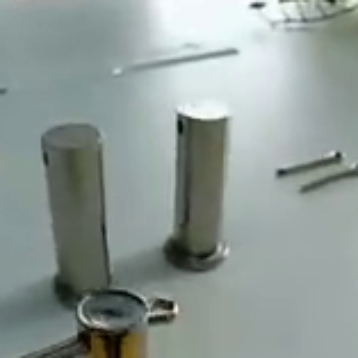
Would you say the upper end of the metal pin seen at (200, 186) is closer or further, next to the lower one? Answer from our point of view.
closer

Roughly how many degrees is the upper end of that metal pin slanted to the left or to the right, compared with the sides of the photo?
5 deg to the right

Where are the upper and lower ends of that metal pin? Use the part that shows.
(206, 102) and (192, 270)

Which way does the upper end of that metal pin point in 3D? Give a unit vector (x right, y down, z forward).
(0.05, -0.88, -0.47)

